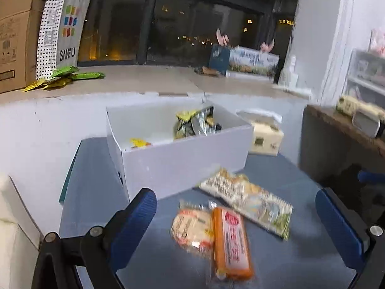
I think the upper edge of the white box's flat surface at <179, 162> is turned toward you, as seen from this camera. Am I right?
Yes.
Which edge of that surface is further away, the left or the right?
The right edge.
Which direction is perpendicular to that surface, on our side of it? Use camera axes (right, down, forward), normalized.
[0.52, 0.48, -0.71]
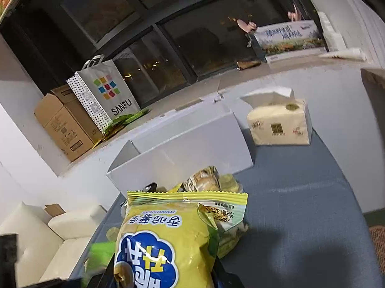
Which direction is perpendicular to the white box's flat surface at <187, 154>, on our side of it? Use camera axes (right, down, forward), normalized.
[0.04, 0.36, -0.93]
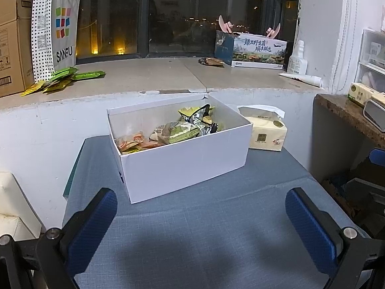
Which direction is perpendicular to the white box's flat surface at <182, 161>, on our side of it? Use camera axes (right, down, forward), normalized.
[0.47, 0.51, -0.72]
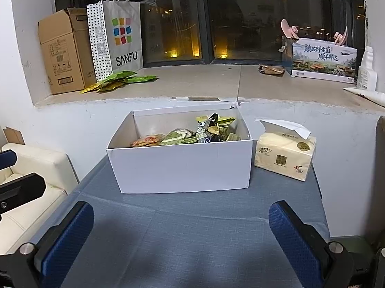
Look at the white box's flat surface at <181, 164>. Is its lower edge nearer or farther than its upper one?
Farther.
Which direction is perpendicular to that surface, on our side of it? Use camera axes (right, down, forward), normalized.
[0.01, 0.52, -0.86]
